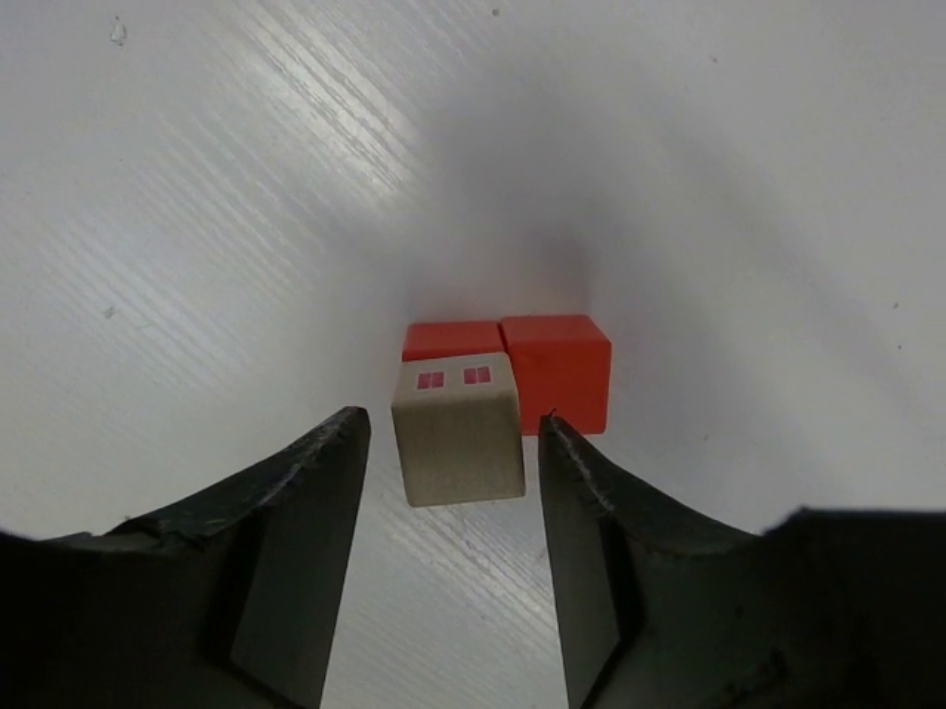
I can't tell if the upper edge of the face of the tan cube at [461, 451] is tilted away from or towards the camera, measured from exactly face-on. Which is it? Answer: towards
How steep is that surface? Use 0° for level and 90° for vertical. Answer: 2 degrees
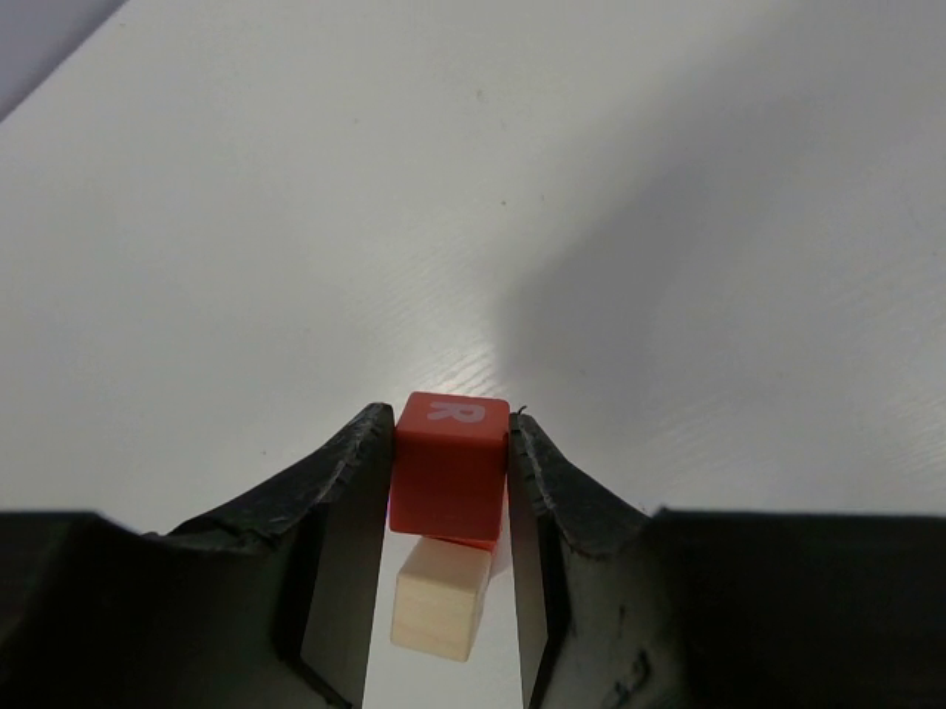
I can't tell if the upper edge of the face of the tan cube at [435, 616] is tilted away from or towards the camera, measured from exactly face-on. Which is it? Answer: towards
